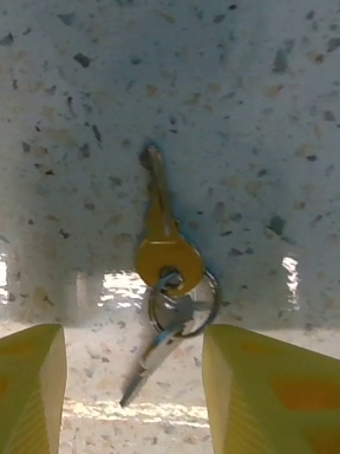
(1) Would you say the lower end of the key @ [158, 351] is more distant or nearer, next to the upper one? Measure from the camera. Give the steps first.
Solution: Ends: lower [119, 404]; upper [195, 302]
Axis, upper to lower (right, down, forward): x=-0.52, y=0.77, z=0.36
Result: more distant
